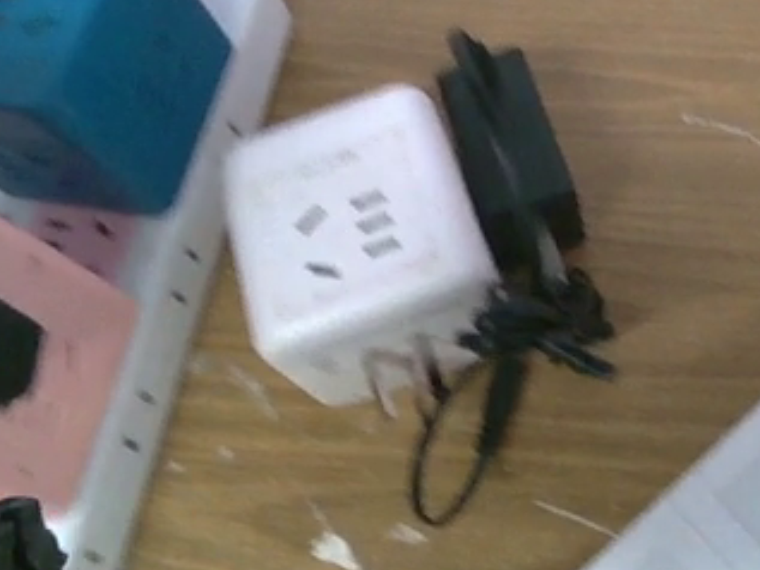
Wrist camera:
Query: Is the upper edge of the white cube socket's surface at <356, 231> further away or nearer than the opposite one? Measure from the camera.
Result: Further away
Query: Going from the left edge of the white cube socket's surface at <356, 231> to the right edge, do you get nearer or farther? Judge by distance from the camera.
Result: Nearer
